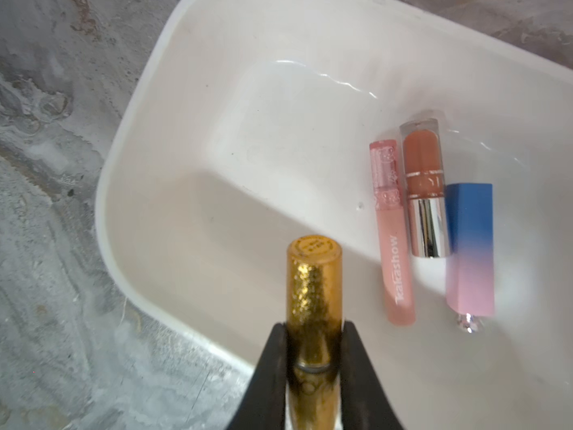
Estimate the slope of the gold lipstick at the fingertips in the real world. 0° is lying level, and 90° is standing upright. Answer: 10°.
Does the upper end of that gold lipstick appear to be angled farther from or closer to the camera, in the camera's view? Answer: Closer to the camera.
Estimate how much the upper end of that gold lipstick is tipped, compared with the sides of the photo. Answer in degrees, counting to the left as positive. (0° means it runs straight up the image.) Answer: 0
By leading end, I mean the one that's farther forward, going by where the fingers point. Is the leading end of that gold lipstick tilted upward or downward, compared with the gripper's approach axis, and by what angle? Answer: 70° upward.
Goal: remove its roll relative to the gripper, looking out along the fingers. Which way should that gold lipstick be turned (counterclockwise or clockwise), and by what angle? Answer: 0°.
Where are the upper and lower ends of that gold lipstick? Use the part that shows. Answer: 312,235 and 312,429
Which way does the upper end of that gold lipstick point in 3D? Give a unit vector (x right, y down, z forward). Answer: x=-0.02, y=-0.98, z=-0.21
